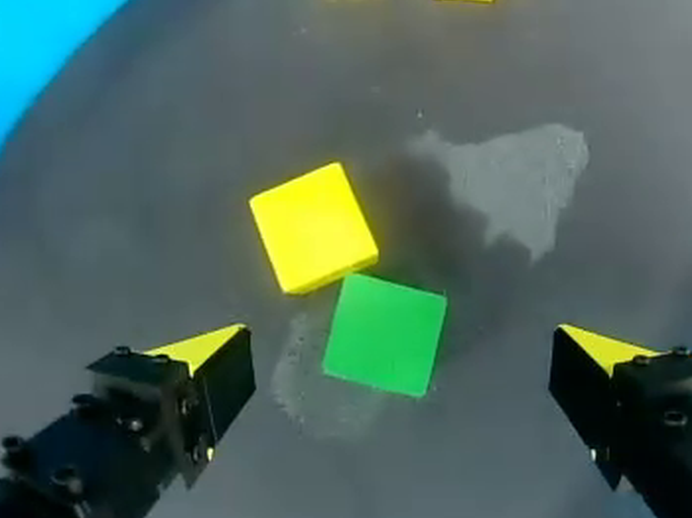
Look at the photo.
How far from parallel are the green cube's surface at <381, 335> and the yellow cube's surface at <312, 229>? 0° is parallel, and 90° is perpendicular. 5 deg.
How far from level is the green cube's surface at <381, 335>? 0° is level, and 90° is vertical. 4 deg.
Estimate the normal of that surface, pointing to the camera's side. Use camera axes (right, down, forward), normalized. (-0.02, -0.18, -0.98)
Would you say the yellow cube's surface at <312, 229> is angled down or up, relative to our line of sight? Up.
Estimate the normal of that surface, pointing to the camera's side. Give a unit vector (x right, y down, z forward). (-0.02, -0.08, -1.00)
